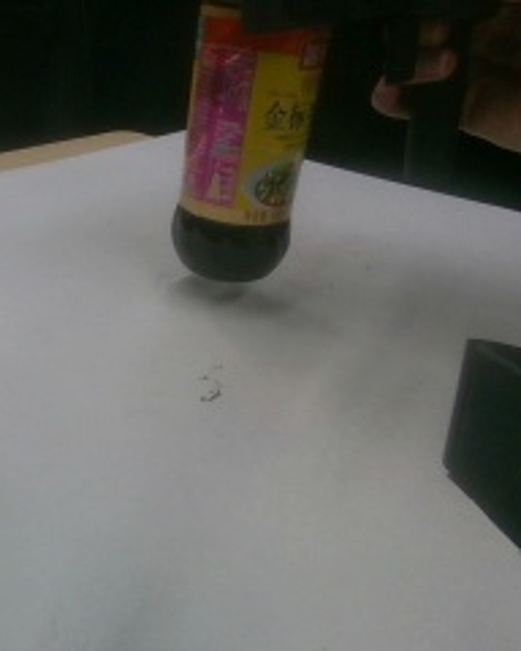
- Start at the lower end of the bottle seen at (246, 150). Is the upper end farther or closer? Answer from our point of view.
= closer
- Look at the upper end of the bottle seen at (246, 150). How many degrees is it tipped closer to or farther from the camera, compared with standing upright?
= farther by 2°
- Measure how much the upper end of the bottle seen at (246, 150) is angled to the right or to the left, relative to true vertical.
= left by 3°
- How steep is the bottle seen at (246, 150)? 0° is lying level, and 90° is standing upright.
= 86°
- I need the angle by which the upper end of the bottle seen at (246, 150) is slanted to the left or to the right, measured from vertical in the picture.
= right by 8°
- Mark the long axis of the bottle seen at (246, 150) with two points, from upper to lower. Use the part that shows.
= (266, 2) and (227, 281)
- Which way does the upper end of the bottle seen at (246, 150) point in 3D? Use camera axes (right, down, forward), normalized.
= (0.15, -0.88, -0.46)
